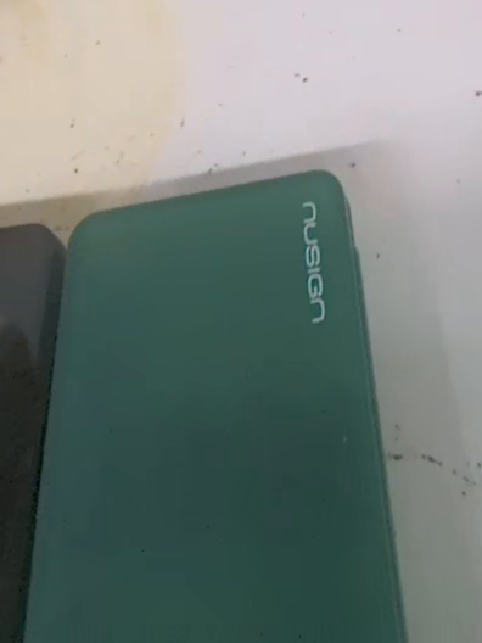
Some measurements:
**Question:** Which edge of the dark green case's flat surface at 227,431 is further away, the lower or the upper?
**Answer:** the upper edge

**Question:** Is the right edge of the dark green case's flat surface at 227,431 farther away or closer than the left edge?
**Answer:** closer

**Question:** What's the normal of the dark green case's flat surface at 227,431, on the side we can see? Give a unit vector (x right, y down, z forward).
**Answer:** [-0.17, -0.32, -0.93]

